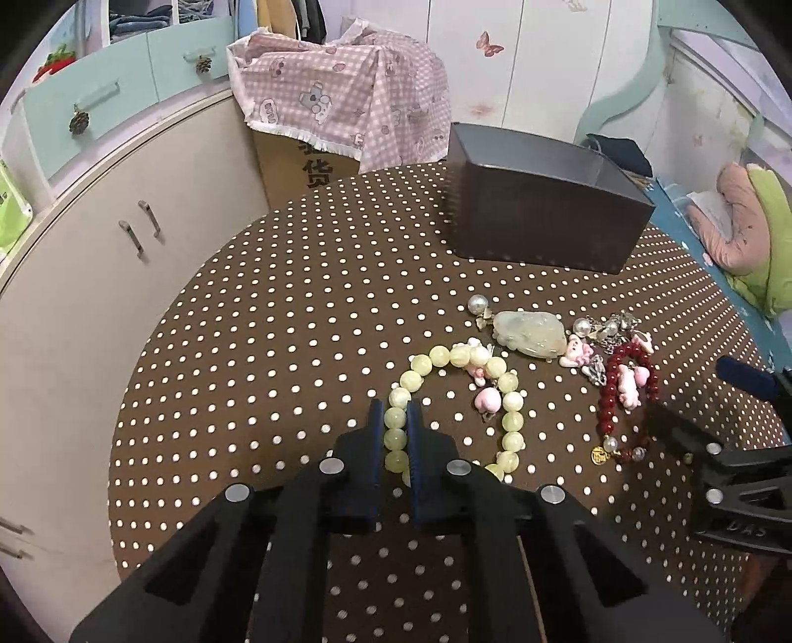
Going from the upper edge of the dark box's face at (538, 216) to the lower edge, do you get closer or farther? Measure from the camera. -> Farther.
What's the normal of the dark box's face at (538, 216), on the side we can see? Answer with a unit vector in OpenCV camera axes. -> x=-0.04, y=0.80, z=-0.60
